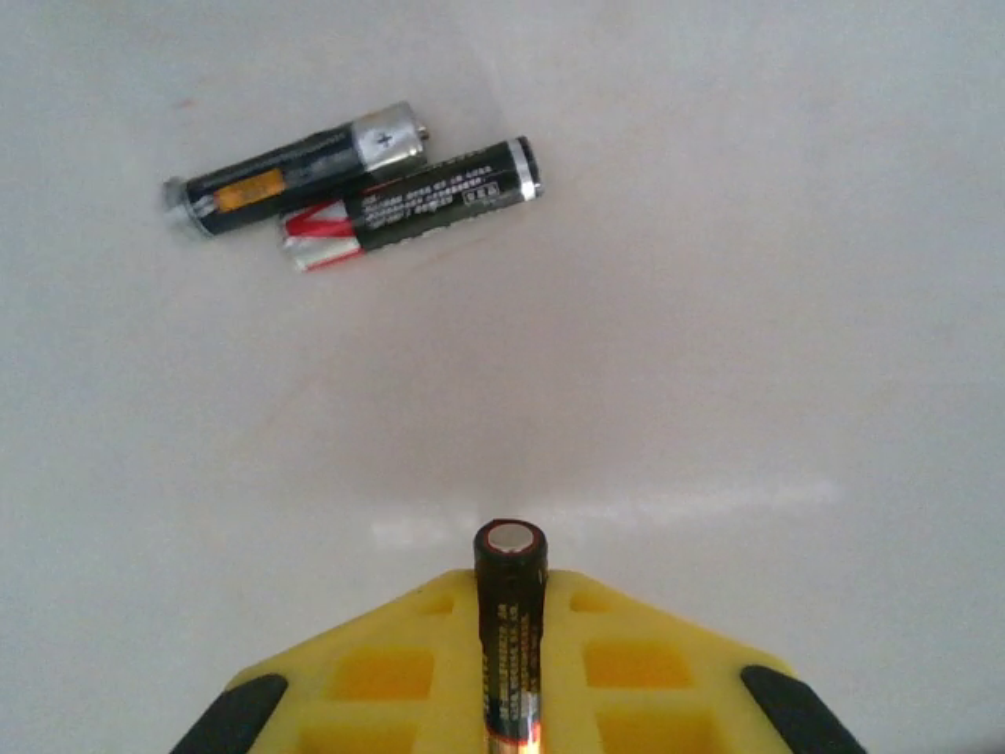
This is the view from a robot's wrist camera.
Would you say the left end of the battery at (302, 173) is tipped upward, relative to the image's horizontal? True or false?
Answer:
False
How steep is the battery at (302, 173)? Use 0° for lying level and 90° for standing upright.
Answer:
2 deg
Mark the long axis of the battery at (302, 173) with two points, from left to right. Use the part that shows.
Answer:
(170, 221) and (425, 128)
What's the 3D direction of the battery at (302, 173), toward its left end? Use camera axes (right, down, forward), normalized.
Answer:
[-0.94, 0.33, 0.02]
